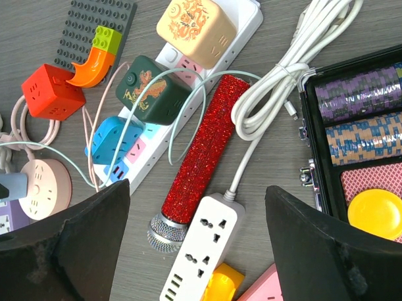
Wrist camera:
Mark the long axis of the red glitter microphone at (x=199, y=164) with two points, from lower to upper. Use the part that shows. (x=161, y=251) and (x=236, y=77)
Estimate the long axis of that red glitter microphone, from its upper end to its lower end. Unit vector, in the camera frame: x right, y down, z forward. (-0.39, 0.91, 0.12)
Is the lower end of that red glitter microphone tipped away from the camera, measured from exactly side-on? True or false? True
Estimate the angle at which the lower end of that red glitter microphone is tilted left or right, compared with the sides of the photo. 23° left
